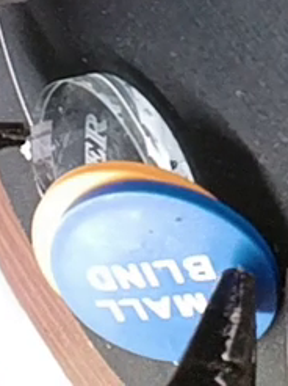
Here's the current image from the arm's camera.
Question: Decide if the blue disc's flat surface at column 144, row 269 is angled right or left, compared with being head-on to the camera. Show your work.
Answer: Normal (right, down, forward): (-0.32, 0.50, -0.80)
Result: left

